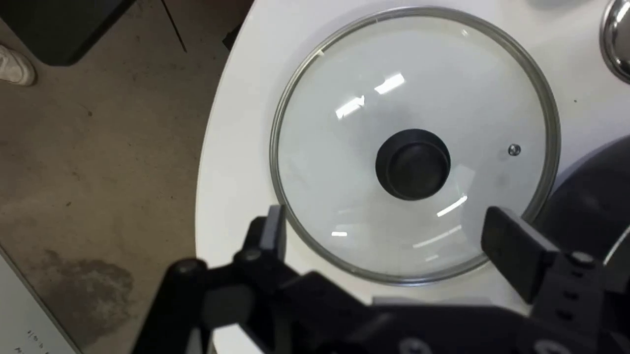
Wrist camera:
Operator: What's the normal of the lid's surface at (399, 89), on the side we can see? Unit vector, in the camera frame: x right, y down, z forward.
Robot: (-0.11, 0.26, -0.96)
